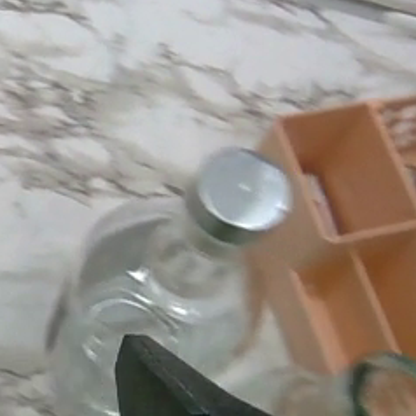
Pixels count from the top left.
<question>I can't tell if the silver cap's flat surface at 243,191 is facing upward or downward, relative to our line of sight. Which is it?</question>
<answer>up</answer>
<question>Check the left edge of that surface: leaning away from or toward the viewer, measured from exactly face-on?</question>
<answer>toward</answer>
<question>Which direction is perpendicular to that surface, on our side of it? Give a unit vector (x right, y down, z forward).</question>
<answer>(0.27, -0.37, -0.89)</answer>
